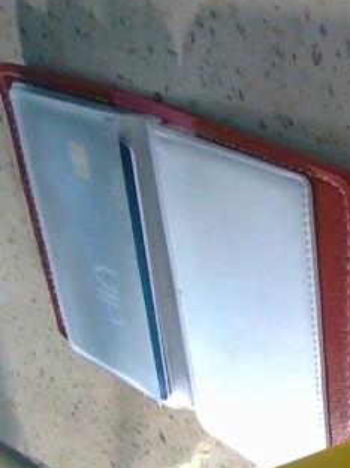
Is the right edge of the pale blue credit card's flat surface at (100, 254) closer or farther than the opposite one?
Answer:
Closer.
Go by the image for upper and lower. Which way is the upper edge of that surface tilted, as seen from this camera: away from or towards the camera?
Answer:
Towards.
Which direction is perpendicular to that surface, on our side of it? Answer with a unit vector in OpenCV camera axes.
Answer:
x=-0.83, y=0.32, z=-0.46
